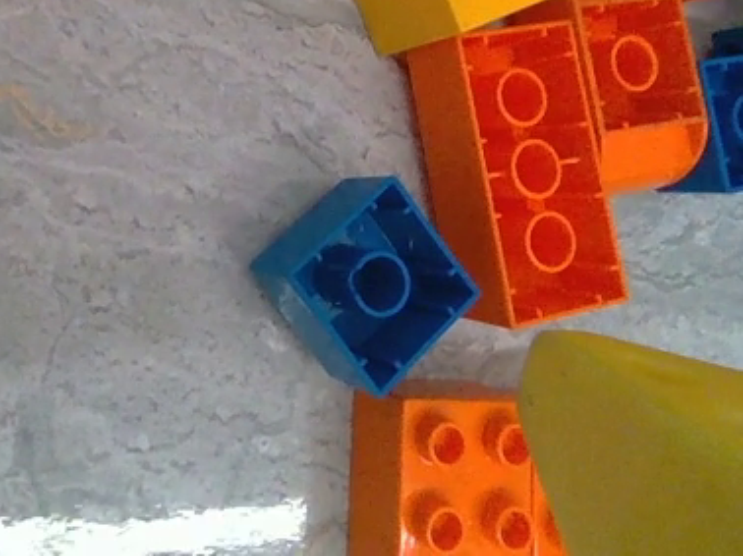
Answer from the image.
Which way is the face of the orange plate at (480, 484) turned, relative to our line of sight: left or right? Right.
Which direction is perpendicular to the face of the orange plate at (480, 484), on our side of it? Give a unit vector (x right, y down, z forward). [0.43, 0.06, -0.90]
